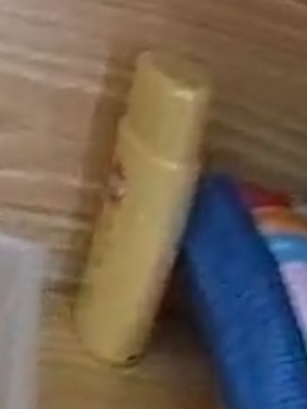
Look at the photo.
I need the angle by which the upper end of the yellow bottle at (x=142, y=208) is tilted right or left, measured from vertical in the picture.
right by 15 deg
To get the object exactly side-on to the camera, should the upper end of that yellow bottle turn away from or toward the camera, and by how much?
turn it away from the camera by 23 deg
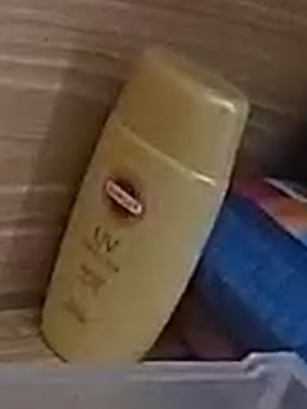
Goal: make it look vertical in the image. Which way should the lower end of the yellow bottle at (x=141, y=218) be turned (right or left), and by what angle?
turn it right by 21 deg
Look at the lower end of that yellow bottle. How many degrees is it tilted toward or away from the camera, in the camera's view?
away by 21 deg
